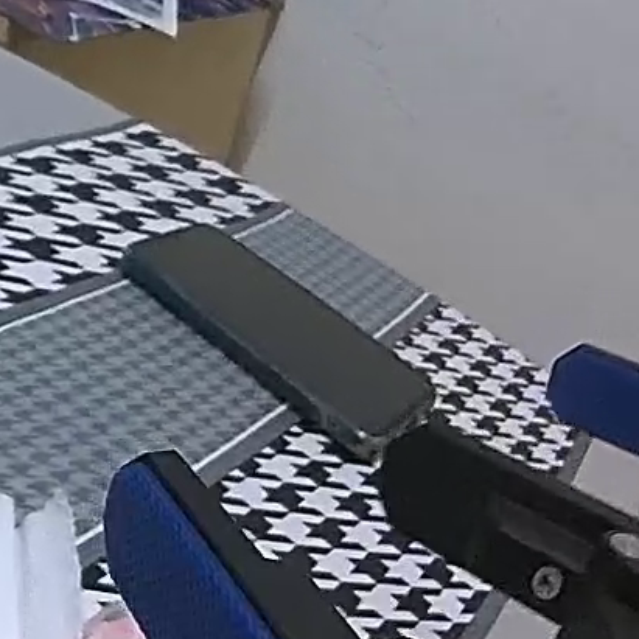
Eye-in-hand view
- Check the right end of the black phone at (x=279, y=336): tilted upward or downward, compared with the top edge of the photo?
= down
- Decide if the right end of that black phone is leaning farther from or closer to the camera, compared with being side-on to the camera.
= closer
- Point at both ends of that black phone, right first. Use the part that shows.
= (x=413, y=444) and (x=139, y=231)
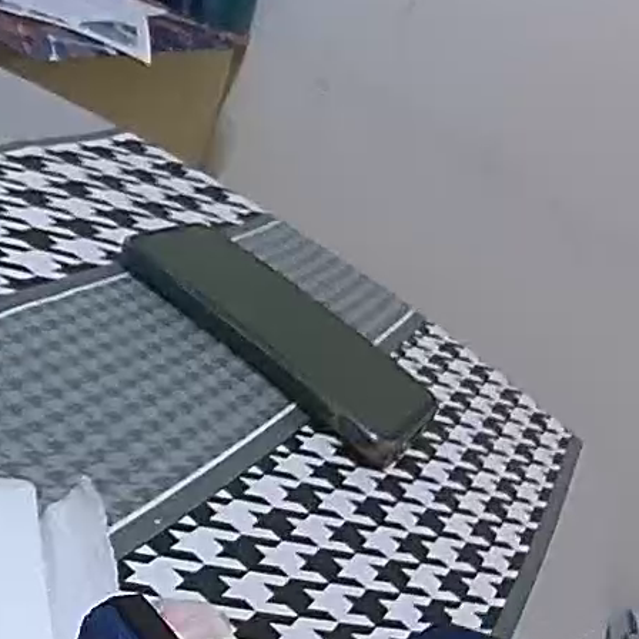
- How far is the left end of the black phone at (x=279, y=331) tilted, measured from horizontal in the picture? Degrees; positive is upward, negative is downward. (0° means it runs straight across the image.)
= 38
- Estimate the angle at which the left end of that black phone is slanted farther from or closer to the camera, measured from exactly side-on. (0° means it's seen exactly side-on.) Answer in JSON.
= {"direction": "farther", "degrees": 17}
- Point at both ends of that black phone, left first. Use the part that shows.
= (x=136, y=226) and (x=414, y=443)
